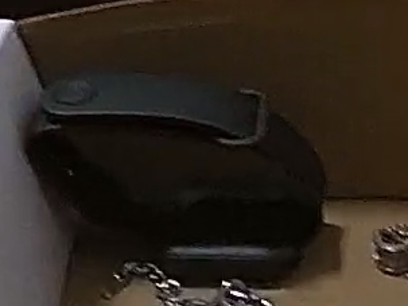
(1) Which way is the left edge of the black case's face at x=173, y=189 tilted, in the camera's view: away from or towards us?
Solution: away
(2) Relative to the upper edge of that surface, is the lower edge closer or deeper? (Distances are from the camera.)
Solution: deeper
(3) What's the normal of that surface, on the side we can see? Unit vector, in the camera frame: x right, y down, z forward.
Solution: (-0.15, 0.59, -0.80)
